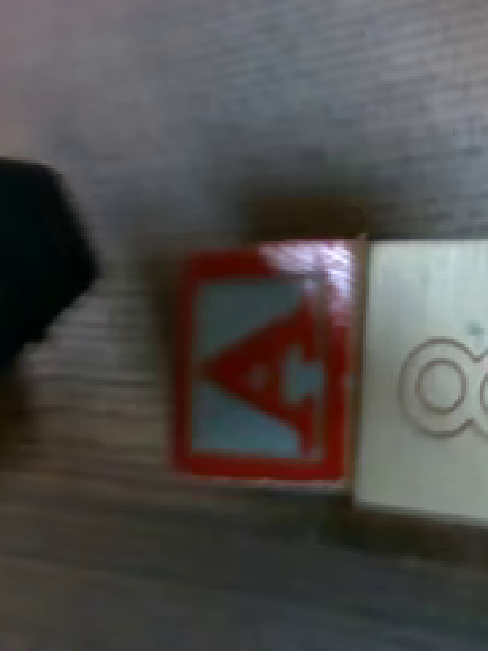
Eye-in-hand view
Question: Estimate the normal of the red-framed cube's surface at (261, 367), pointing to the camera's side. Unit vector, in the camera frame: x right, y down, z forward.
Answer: [-0.70, -0.08, -0.71]

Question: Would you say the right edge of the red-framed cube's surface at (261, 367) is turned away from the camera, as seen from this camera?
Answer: No

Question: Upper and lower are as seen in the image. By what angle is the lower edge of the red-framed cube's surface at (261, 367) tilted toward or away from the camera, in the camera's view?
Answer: Toward by 4°

